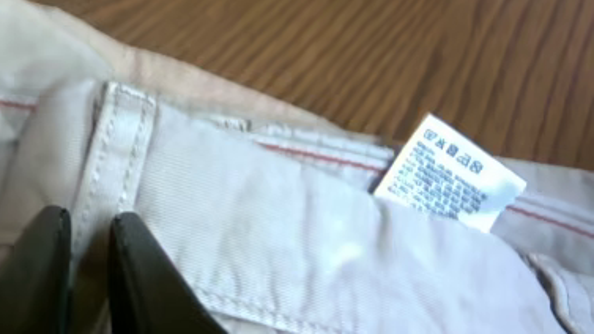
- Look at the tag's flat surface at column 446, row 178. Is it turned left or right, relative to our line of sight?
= Right
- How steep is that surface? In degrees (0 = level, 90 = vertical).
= 42 degrees
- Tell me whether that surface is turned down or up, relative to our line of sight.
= Down
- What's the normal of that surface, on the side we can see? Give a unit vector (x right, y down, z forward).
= [0.30, 0.40, -0.87]
